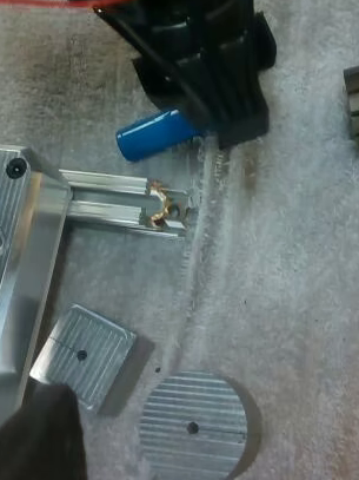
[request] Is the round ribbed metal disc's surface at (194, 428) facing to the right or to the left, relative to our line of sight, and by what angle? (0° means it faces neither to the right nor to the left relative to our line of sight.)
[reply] 17° left
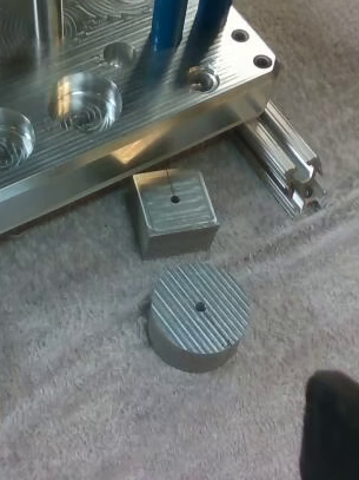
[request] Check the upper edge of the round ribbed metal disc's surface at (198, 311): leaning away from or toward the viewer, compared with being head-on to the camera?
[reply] away
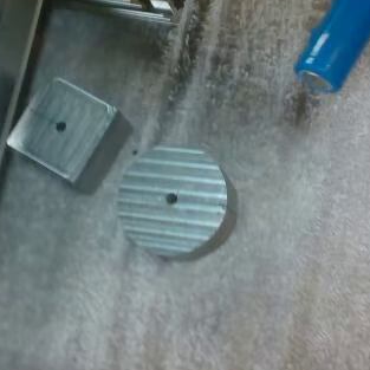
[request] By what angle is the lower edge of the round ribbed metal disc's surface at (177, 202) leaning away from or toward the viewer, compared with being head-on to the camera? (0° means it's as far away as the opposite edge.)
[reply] 8° toward
